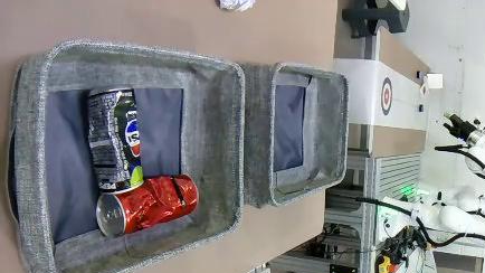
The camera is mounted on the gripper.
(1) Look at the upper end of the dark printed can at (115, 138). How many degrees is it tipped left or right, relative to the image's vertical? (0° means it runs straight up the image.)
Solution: 5° left
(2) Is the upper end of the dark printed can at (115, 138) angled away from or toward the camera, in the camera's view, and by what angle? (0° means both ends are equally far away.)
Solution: 6° toward the camera
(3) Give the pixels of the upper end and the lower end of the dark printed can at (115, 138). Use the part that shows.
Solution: (112, 86) and (120, 191)
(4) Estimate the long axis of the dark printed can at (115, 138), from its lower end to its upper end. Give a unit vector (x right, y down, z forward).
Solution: [-0.04, -0.99, -0.13]
